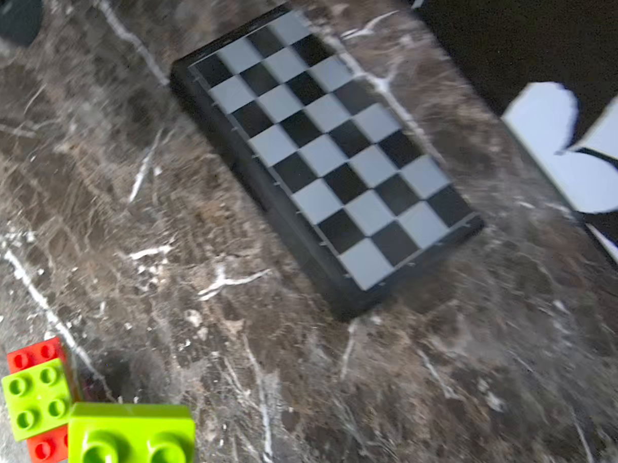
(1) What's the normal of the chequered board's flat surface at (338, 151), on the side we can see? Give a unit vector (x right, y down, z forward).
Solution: (0.43, -0.43, -0.79)
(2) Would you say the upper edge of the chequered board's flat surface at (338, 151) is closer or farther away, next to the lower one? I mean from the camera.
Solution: Farther away.
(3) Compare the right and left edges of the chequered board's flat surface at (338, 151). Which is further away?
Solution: Right.
